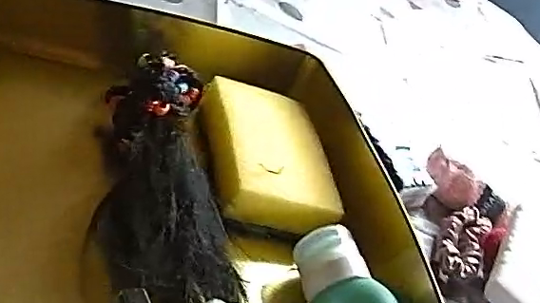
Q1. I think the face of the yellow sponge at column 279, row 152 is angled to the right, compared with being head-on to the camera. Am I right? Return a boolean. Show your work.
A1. Normal (right, down, forward): (0.48, -0.69, -0.54)
Result: True

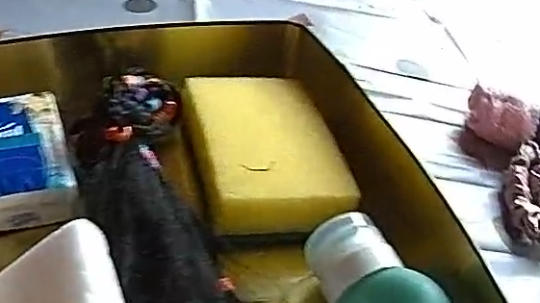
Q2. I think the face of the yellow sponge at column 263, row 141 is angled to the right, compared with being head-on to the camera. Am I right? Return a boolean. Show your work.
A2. Normal (right, down, forward): (0.19, -0.77, -0.61)
Result: True

